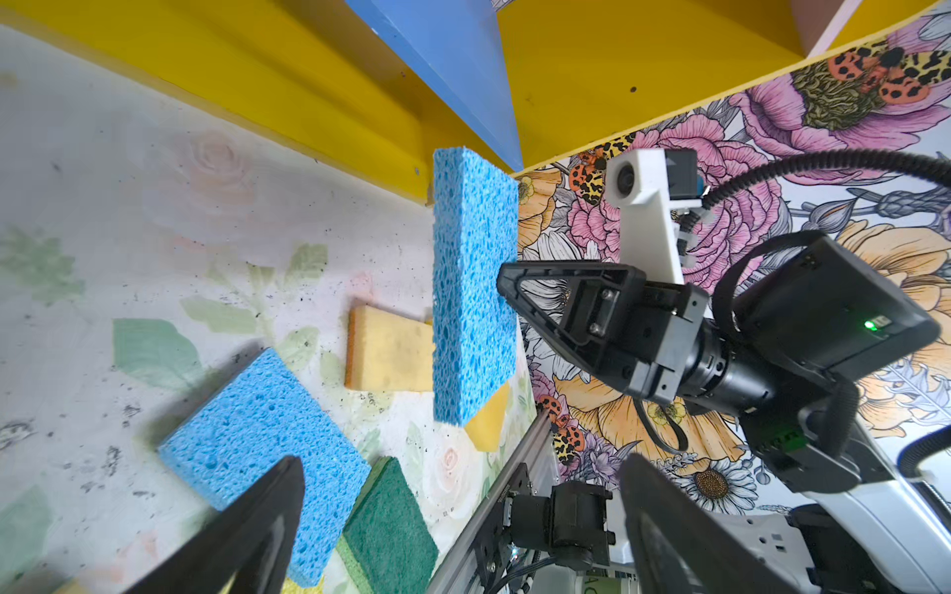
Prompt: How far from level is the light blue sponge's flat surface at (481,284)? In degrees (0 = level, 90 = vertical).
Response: 14 deg

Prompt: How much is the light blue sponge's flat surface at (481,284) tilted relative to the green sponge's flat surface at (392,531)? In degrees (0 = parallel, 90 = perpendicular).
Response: 14 deg

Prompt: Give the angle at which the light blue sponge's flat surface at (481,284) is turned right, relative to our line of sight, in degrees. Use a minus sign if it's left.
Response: 65

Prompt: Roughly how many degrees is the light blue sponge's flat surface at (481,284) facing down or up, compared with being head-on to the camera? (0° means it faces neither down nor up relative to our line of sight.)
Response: Down by 6 deg

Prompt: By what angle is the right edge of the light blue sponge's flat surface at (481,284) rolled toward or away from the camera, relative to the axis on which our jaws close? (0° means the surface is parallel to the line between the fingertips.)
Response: Away from the camera by 61 deg

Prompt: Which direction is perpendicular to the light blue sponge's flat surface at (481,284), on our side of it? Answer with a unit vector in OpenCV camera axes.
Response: (0.89, 0.06, -0.44)

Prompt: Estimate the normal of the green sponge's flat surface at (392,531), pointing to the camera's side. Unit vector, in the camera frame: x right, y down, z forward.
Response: (0.89, -0.18, -0.43)

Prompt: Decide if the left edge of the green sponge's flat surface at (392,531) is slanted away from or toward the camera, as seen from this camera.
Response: Toward the camera

